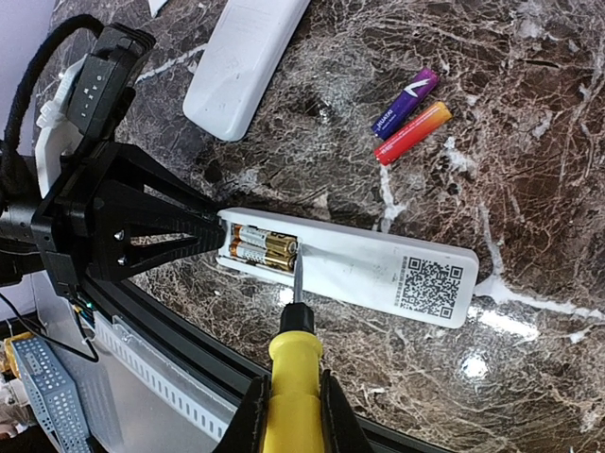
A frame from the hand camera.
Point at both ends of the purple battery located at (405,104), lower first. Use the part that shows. (377,136) and (433,72)
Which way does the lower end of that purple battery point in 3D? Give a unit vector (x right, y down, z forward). x=-0.59, y=0.67, z=0.44
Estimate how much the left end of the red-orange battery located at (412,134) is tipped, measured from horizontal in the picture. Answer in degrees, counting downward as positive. 38
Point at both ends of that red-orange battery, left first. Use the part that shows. (378,160) and (446,107)
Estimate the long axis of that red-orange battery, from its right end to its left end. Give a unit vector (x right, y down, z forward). x=-0.70, y=0.54, z=0.47
